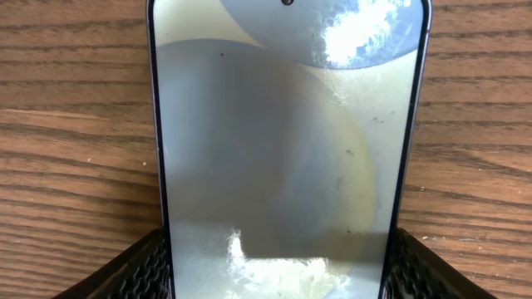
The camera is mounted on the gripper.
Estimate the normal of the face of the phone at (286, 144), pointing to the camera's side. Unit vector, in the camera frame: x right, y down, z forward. [-0.01, 0.26, -0.97]
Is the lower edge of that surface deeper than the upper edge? yep
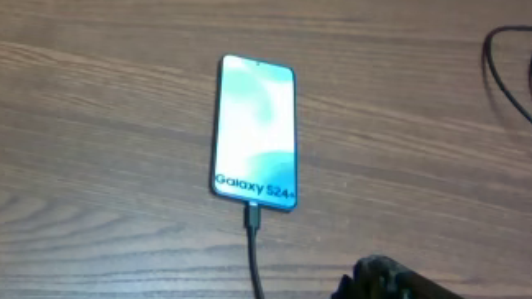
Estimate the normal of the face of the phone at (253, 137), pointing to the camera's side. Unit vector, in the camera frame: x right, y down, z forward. [0.37, -0.47, -0.80]
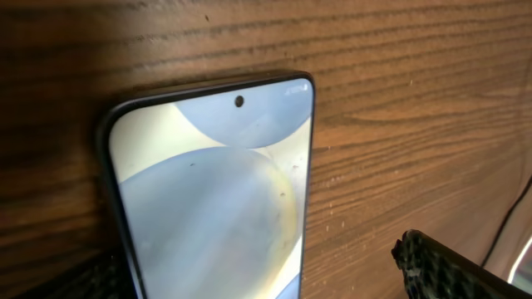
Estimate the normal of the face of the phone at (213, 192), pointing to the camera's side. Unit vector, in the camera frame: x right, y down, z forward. [0.56, 0.29, -0.78]
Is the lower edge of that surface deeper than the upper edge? yep
